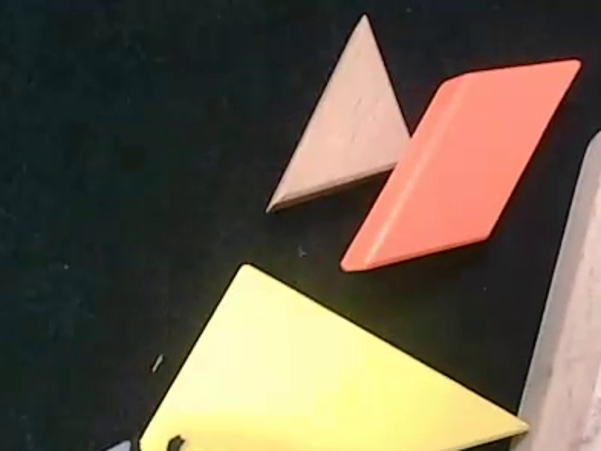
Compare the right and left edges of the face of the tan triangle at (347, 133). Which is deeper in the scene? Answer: Right.
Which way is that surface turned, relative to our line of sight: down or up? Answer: Up.
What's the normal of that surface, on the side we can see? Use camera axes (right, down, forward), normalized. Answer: [0.19, -0.30, -0.93]
